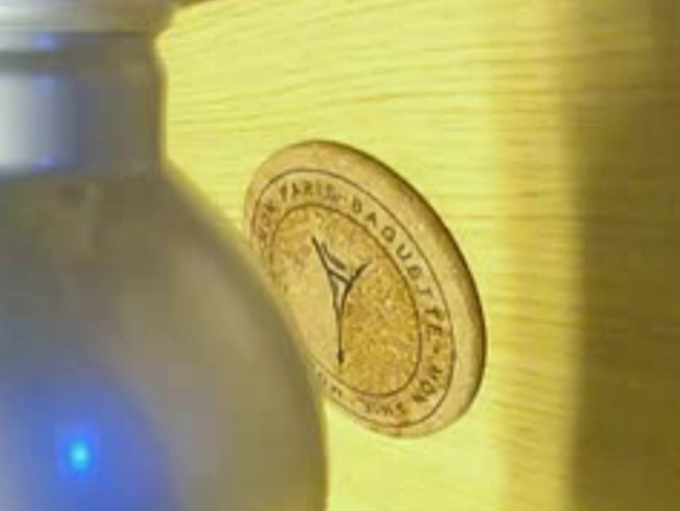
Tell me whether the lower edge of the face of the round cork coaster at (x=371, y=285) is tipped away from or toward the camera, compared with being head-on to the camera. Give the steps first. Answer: Normal (right, down, forward): (-0.67, 0.35, -0.65)
Result: Away from the camera
